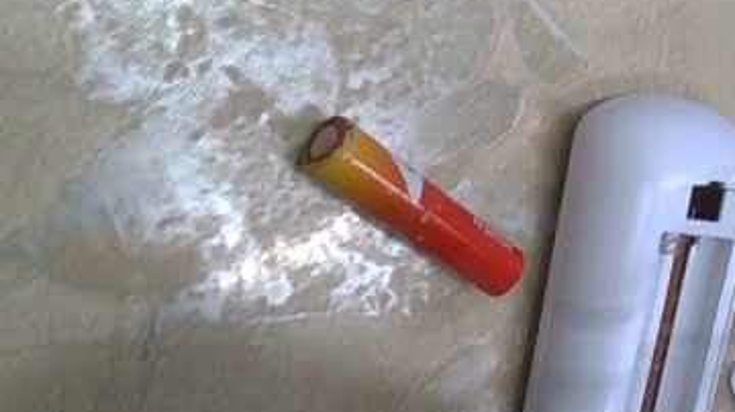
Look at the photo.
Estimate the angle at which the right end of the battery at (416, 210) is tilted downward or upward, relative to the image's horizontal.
Down by 35°.

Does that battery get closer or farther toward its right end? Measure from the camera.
Farther.

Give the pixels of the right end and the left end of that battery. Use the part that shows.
(517, 281) and (312, 136)

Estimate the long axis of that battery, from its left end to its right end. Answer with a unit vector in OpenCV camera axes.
[0.74, 0.50, 0.45]

